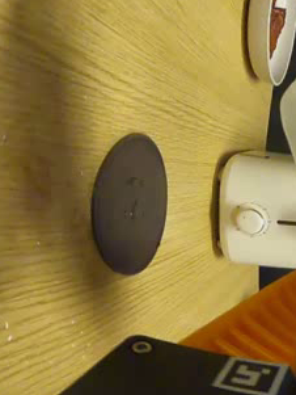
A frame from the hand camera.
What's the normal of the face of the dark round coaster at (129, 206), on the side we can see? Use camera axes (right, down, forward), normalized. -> (0.88, 0.07, -0.47)
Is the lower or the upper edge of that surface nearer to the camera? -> upper
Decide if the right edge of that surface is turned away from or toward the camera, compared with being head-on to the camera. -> away
